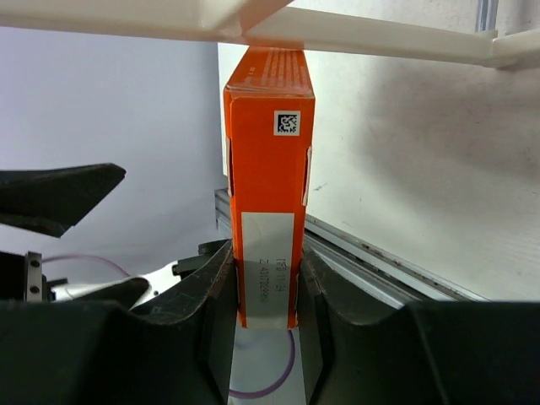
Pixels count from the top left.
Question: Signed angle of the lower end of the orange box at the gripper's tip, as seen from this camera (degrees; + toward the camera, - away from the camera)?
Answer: -36

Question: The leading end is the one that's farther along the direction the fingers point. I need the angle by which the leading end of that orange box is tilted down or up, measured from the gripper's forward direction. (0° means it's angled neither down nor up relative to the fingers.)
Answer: 72° up

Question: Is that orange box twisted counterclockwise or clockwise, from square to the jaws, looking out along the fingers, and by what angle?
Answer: 0°

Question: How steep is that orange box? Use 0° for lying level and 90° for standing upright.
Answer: 6°

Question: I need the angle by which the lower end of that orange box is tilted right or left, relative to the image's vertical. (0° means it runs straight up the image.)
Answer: 1° left

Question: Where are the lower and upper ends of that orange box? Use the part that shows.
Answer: column 267, row 328 and column 272, row 48

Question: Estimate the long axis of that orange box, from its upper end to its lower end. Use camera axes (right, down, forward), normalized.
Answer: (-0.02, 0.85, 0.53)

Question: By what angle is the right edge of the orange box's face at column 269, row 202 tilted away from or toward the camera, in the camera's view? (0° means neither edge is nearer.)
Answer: 0°

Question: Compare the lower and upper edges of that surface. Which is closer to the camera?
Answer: upper

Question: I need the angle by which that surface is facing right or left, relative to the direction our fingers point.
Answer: 1° left

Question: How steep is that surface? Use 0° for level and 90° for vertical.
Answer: 63°

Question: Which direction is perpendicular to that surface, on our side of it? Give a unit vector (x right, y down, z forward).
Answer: (-0.01, 0.55, -0.84)

